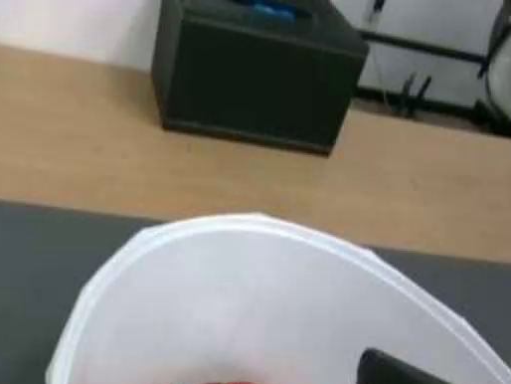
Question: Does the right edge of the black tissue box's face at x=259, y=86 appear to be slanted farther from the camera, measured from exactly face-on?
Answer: yes

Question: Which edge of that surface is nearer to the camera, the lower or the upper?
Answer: upper

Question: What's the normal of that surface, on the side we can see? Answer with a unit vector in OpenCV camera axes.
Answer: [0.27, 0.56, -0.79]

